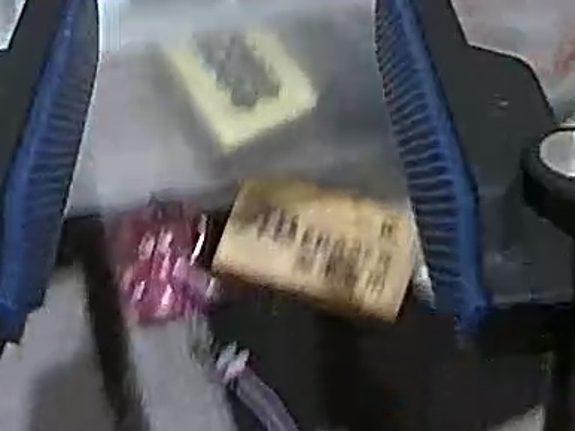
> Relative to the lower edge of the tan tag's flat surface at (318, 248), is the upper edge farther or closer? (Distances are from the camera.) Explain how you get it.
Normal (right, down, forward): [0.12, -0.37, -0.92]
Result: Farther
